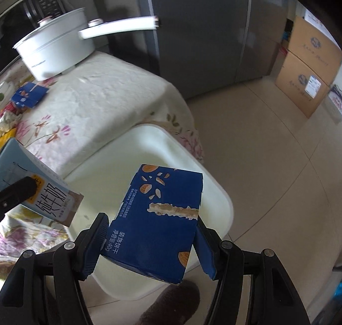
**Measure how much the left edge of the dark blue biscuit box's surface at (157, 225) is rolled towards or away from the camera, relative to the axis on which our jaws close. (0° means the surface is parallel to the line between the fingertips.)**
away by 5°

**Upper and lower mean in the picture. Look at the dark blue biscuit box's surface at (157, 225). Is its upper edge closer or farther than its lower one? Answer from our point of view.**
farther

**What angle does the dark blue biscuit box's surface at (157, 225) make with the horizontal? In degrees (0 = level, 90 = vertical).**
24°

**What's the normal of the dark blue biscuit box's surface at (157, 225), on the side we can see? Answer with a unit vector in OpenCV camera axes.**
[0.02, -0.76, -0.66]

